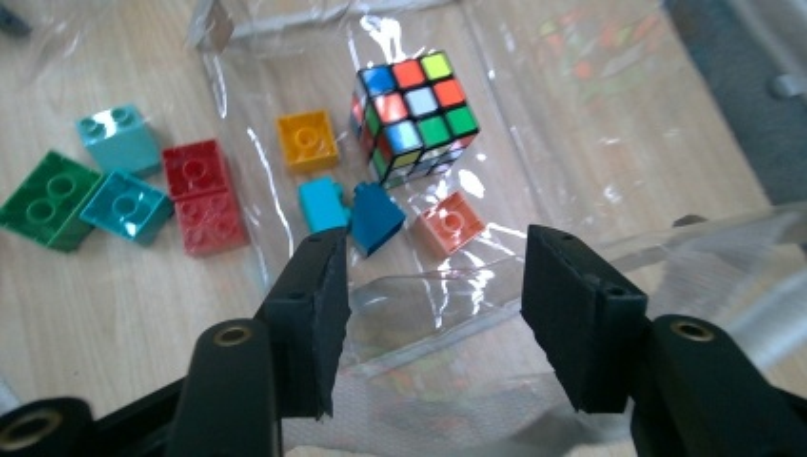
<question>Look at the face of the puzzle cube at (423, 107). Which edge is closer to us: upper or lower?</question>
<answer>Lower.</answer>
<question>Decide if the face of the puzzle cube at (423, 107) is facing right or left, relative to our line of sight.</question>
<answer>Right.</answer>
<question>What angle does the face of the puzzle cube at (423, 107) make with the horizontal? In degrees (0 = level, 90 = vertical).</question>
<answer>2 deg.</answer>
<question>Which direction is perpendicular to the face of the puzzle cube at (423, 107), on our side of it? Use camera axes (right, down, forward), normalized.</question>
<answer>[0.22, -0.22, -0.95]</answer>
